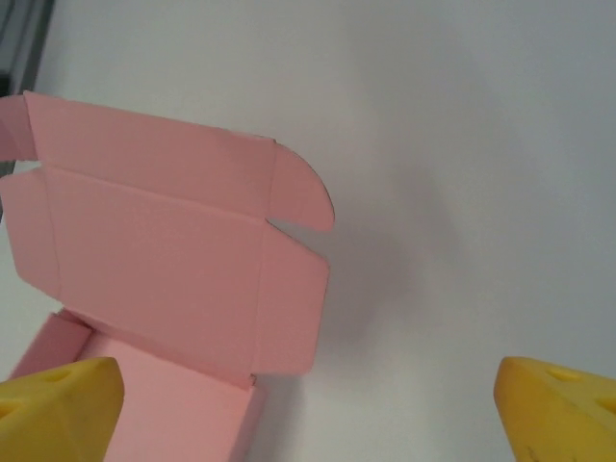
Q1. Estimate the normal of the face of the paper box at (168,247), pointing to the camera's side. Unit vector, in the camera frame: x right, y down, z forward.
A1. (-0.36, 0.33, -0.87)

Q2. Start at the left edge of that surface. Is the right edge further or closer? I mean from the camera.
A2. closer

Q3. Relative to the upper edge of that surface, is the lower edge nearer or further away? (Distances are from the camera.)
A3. further away

